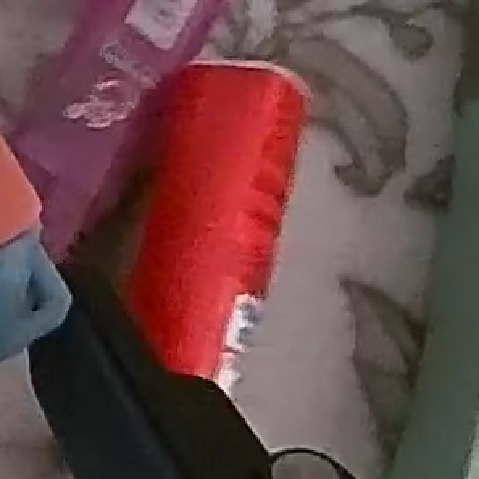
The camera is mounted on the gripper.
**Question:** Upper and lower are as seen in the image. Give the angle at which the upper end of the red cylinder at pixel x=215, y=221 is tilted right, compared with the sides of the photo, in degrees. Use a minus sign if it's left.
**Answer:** 12

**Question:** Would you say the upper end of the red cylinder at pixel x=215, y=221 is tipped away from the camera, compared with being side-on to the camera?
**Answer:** Yes.

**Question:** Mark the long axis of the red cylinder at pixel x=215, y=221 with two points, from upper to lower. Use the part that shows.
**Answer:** x=244, y=61 and x=177, y=379

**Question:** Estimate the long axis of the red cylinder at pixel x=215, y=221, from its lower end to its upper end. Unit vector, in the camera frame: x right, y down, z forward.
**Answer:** (0.18, -0.95, 0.24)

